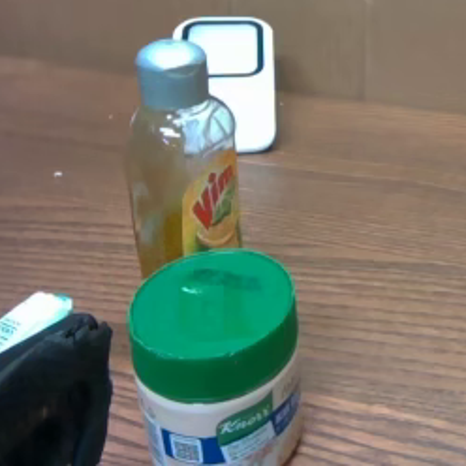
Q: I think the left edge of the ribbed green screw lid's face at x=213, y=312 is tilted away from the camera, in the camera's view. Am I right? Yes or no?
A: Yes.
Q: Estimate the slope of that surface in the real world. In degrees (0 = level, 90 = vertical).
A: 1°.
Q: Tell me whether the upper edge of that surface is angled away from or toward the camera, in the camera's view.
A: Away.
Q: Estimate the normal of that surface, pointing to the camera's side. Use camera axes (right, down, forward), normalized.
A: (-0.09, -0.81, -0.58)
